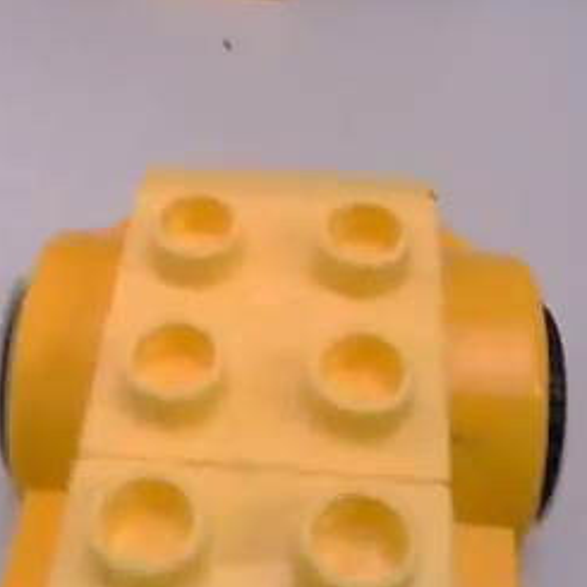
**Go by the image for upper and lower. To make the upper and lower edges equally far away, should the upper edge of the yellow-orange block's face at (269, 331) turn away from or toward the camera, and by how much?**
turn it 38 deg toward the camera

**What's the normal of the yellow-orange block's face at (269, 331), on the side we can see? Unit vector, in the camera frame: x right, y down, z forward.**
x=0.02, y=-0.65, z=-0.76

